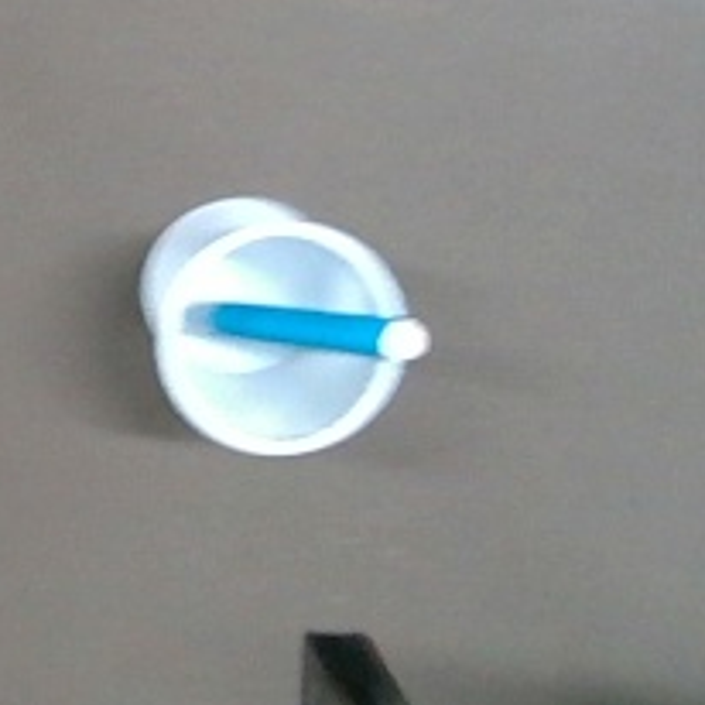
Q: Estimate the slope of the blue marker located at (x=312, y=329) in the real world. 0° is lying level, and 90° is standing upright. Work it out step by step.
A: Ends: right (x=429, y=343); left (x=199, y=315)
Axis, left to right (right, down, forward): x=0.85, y=0.10, z=-0.52
Up: x=0.22, y=0.24, z=-0.94
Result: 45 deg
